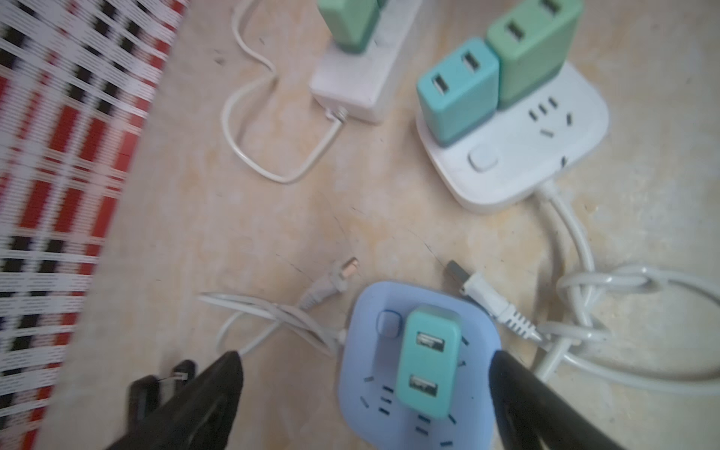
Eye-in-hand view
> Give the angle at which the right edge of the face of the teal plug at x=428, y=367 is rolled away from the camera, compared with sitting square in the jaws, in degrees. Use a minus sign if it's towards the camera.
-22
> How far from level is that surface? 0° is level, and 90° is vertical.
5 degrees
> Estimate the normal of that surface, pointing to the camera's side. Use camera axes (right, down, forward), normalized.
x=-0.39, y=-0.10, z=-0.92
